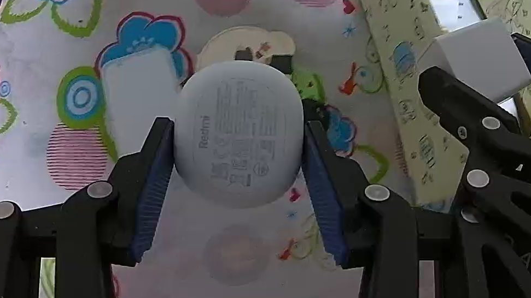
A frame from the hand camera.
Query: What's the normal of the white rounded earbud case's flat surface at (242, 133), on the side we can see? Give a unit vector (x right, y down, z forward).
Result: [0.09, 0.05, -0.99]
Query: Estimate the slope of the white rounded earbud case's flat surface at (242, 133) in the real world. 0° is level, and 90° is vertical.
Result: 13 deg
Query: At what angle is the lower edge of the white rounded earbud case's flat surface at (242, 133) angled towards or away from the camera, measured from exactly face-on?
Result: 0 deg
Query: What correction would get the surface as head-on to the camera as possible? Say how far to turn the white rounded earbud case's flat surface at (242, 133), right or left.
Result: turn it left by 1 deg
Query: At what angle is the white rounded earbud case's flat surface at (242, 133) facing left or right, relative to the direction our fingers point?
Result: left by 1 deg
